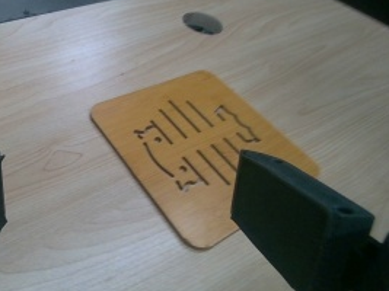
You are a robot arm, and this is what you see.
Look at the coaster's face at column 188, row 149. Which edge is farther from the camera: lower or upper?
The upper edge.
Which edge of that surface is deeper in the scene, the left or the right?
The right edge.
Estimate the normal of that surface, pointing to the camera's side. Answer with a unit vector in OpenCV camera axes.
[0.35, -0.62, -0.70]
